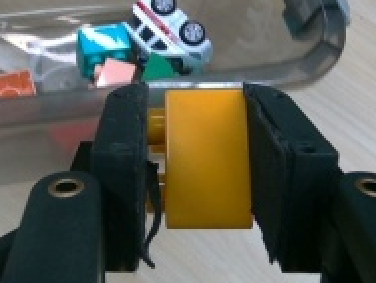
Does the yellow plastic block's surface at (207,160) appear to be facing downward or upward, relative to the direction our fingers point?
upward

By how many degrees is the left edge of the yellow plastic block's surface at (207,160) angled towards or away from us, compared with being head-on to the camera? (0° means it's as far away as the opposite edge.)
towards us by 5 degrees

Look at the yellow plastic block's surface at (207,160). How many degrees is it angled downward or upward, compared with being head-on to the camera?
upward by 6 degrees

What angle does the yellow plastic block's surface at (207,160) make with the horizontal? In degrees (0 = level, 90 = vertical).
18 degrees

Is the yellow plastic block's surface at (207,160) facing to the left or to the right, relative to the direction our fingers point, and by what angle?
to the left by 2 degrees

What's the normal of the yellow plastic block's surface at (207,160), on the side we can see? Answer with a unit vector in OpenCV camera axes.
[0.04, -0.15, -0.99]

